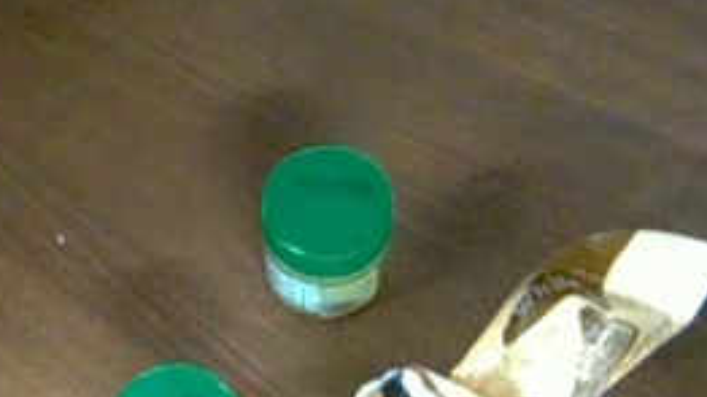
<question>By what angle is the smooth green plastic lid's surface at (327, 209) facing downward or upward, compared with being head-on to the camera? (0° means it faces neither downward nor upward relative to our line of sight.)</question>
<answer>Upward by 28 deg</answer>
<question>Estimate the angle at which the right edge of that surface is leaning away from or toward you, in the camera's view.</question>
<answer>Away from me by 2 deg</answer>
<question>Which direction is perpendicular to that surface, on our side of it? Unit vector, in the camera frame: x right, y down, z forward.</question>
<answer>(0.06, -0.47, -0.88)</answer>
